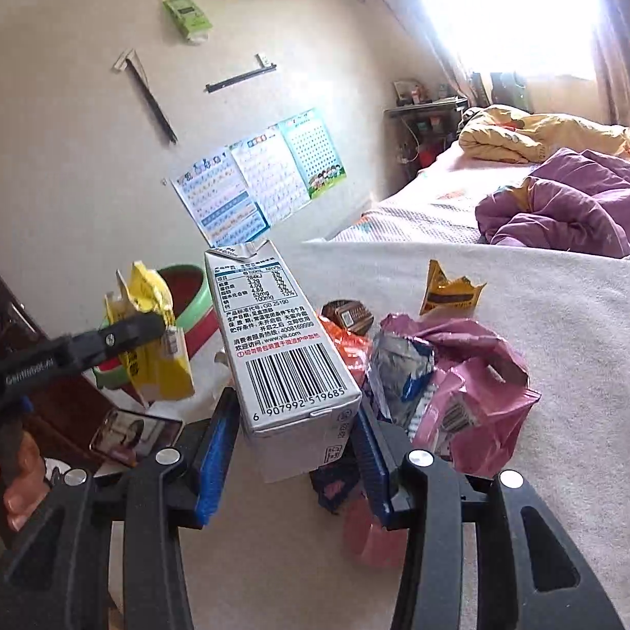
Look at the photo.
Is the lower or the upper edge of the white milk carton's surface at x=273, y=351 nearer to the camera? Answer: the lower edge
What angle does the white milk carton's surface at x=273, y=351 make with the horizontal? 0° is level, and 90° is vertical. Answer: 21°
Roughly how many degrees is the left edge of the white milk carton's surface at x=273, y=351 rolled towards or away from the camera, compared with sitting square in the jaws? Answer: 4° away from the camera
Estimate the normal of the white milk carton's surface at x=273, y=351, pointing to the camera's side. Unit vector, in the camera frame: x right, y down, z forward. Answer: [-0.01, -0.72, -0.70]
